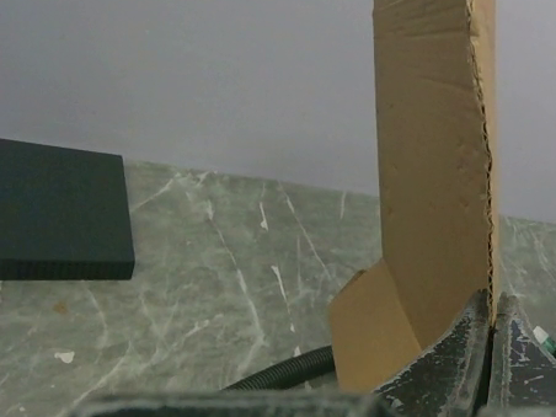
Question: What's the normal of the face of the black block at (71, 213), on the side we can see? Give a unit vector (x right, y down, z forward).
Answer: (0.30, -0.74, -0.60)

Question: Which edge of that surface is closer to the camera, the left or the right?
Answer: left

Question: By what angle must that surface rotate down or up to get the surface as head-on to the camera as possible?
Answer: turn it 48 degrees down

